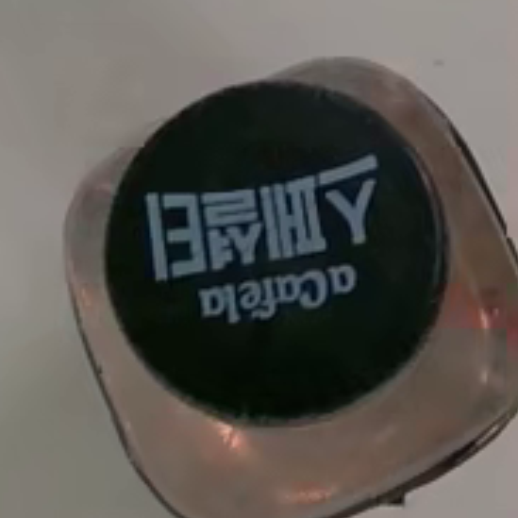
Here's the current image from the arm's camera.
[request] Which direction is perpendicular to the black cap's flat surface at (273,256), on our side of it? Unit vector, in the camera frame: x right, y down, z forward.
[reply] x=-0.06, y=-0.11, z=-0.99
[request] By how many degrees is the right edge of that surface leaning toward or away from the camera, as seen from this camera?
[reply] 3 deg toward
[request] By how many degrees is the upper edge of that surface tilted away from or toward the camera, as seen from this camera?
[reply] 6 deg away
